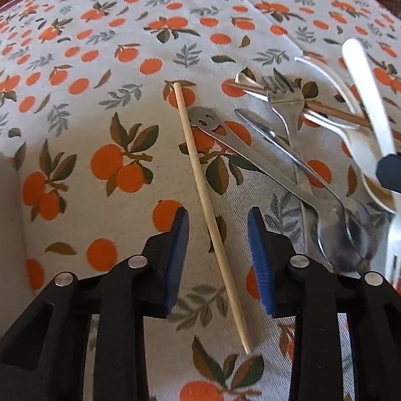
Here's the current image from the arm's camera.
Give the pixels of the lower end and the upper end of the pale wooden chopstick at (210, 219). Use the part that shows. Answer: (250, 353) and (175, 82)
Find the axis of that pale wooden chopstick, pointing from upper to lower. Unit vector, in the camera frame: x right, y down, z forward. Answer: [0.24, 0.92, -0.32]
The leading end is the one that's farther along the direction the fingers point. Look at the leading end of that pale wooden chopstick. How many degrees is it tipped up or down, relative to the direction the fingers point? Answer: 45 degrees up
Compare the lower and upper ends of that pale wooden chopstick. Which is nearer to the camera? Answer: lower
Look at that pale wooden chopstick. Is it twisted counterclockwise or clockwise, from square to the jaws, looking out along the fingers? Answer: counterclockwise
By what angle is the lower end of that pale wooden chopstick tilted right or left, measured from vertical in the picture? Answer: 15 degrees right
